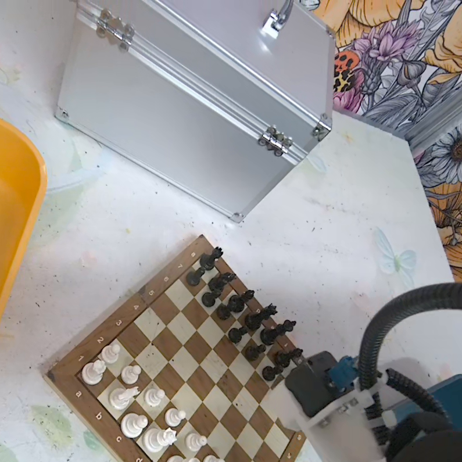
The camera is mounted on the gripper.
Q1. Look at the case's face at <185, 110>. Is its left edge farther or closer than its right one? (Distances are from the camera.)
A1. farther

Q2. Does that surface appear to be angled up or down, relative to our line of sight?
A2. down

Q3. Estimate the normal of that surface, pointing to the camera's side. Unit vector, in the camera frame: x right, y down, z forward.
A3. [-0.13, 0.74, -0.66]

